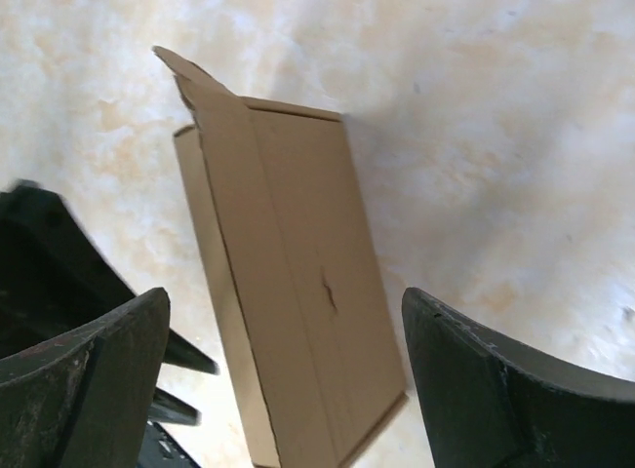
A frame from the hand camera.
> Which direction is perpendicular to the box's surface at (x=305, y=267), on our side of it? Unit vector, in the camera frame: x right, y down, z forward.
(0.80, -0.19, -0.57)
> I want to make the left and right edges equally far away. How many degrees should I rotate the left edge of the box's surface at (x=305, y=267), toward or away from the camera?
turn it 53° away from the camera
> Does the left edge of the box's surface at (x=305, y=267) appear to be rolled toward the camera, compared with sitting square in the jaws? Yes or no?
yes
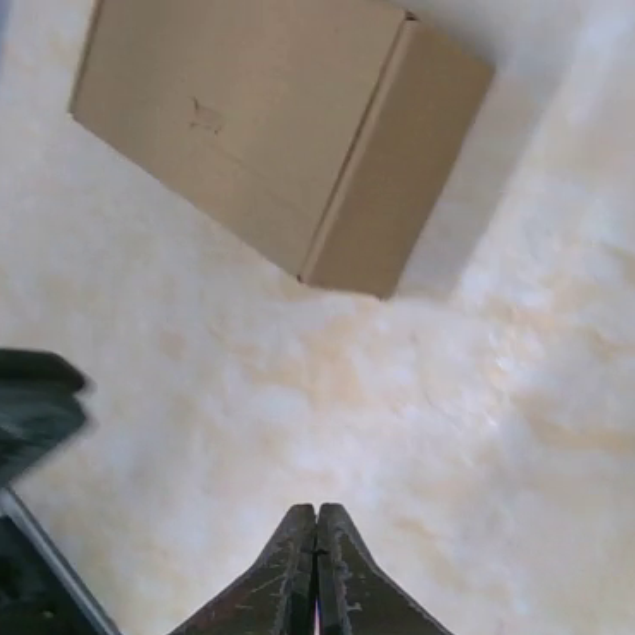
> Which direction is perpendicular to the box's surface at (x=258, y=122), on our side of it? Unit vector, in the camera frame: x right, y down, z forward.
(-0.66, -0.03, -0.75)
